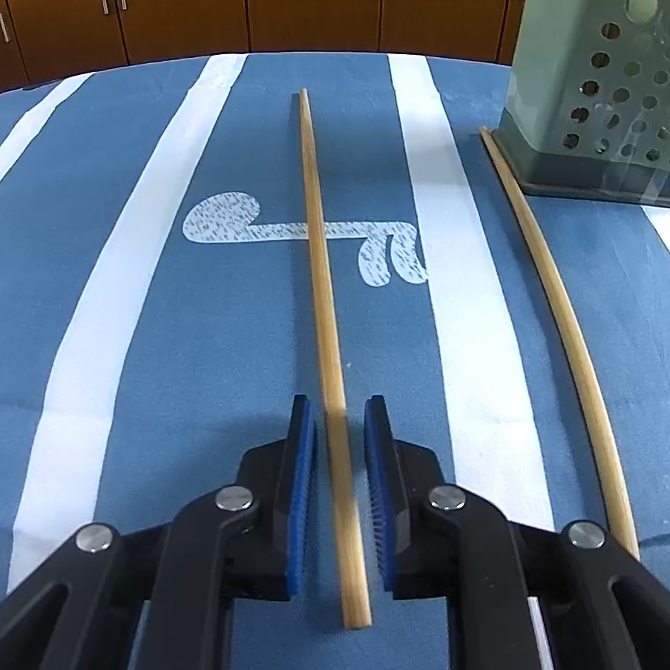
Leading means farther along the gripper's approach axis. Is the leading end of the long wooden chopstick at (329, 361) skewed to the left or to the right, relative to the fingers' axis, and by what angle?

Left by 7 deg.

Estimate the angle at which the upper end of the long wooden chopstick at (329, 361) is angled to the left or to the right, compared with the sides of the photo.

Left by 6 deg.

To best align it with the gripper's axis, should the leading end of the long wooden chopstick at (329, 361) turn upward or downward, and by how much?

Turn it down by 36 deg.

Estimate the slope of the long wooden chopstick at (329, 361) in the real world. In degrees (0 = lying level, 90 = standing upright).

0 deg.

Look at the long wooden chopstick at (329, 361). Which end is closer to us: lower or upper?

Lower.

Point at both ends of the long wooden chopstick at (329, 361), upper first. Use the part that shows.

(302, 89) and (359, 629)

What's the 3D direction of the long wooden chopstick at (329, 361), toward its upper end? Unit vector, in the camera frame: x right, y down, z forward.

x=-0.10, y=-0.82, z=0.56

